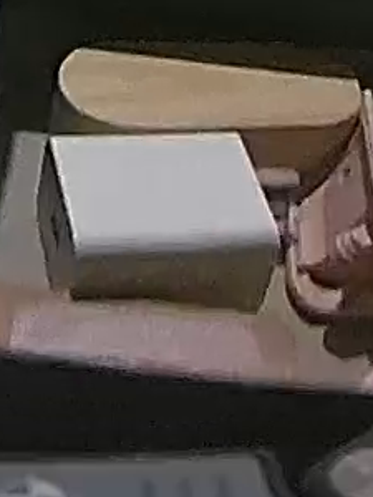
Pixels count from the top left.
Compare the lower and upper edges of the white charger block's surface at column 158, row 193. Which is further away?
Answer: upper
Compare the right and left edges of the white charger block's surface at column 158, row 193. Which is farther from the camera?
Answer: right
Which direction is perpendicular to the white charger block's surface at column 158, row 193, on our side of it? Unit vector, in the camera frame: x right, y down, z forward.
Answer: x=0.16, y=-0.72, z=-0.67
